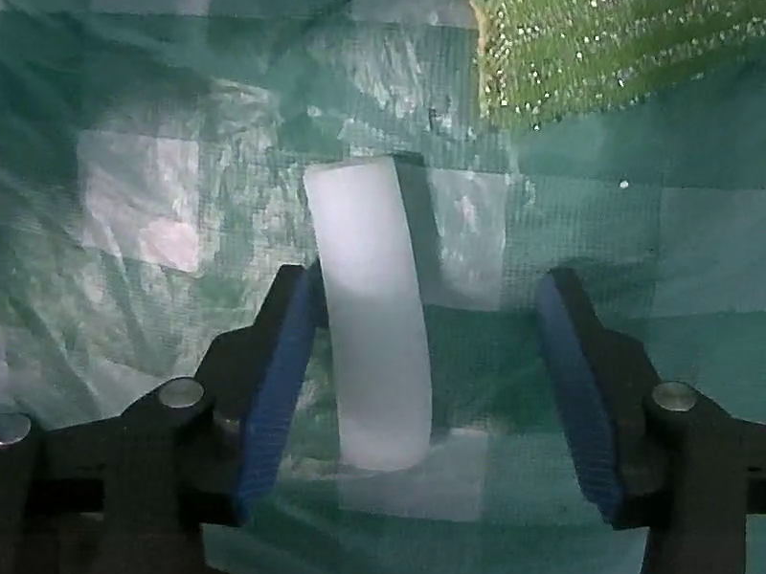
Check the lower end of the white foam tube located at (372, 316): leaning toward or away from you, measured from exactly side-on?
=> Away
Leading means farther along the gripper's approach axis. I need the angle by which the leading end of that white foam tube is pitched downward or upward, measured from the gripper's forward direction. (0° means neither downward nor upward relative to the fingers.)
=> 75° up
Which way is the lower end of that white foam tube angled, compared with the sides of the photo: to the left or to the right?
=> Right
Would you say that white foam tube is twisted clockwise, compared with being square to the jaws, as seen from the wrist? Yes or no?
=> No
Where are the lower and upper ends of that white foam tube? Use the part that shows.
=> (399, 469) and (349, 161)
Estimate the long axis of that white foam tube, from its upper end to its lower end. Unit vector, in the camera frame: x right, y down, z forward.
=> (0.14, 0.96, 0.24)
